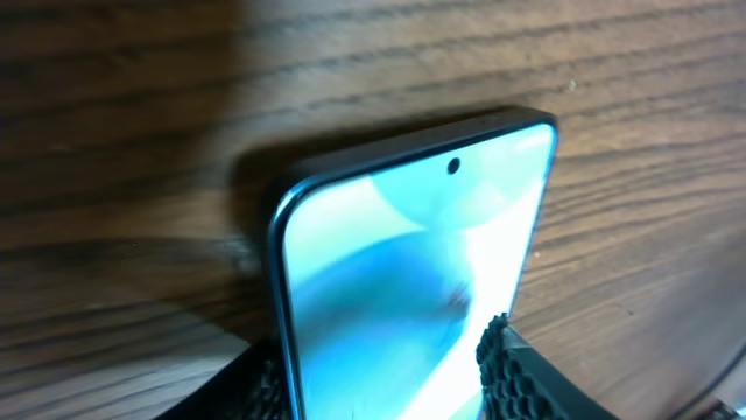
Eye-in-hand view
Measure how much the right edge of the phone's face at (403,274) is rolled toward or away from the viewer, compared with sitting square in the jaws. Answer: 29 degrees away.
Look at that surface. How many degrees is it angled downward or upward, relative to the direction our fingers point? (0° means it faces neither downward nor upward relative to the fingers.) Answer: 2 degrees down.
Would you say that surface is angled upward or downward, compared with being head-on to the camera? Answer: Down.
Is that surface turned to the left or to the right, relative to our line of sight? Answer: Right.
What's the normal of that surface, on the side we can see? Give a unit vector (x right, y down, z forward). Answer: x=0.48, y=0.42, z=-0.77
